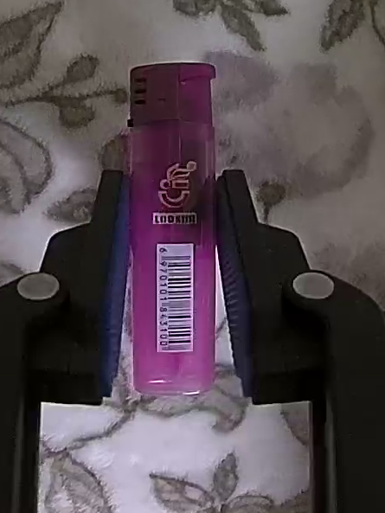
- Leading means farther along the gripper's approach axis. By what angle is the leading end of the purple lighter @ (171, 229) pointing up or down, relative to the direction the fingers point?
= up by 61 degrees
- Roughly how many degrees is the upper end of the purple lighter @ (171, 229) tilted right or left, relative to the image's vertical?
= left by 1 degree
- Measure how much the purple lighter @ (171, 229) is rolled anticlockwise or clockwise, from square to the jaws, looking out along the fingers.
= anticlockwise by 1 degree
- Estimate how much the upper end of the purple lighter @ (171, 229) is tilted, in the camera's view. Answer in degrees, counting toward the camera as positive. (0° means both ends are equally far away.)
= 6
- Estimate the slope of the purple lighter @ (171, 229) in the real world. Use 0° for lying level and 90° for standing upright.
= 1 degree
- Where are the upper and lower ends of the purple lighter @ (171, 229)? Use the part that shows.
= (168, 63) and (174, 393)
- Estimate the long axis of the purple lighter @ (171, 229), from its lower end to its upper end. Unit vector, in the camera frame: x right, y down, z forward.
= [-0.02, -0.99, -0.15]
